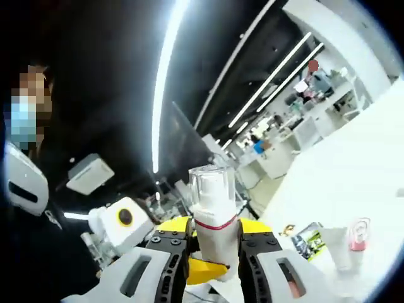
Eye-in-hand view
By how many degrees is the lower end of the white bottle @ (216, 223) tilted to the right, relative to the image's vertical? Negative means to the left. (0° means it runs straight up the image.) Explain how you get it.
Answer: Ends: lower (226, 280); upper (207, 165)
Result: 9
